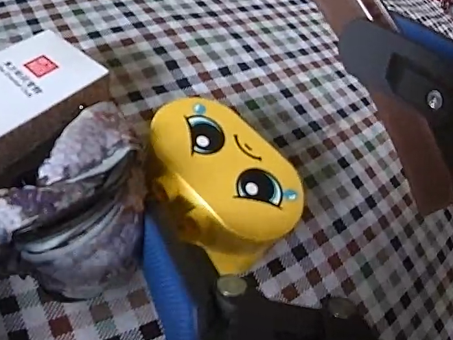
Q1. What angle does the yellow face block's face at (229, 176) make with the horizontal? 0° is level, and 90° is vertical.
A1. 1°.

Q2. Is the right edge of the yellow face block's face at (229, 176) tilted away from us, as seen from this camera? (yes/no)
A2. Yes.

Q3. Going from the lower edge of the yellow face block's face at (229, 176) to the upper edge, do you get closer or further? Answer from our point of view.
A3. Further.

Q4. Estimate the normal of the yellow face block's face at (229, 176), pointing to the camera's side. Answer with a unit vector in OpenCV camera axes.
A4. (0.32, -0.57, -0.76)

